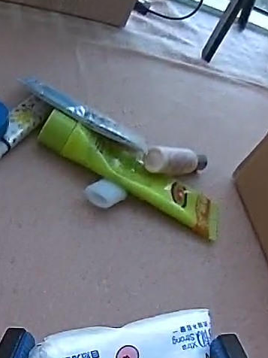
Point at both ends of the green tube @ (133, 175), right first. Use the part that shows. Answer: (221, 228) and (44, 123)
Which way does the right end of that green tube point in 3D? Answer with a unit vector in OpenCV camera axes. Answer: [0.83, 0.49, 0.25]
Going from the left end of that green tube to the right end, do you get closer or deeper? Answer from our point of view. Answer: deeper
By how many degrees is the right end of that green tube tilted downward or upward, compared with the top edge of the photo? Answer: down by 31 degrees
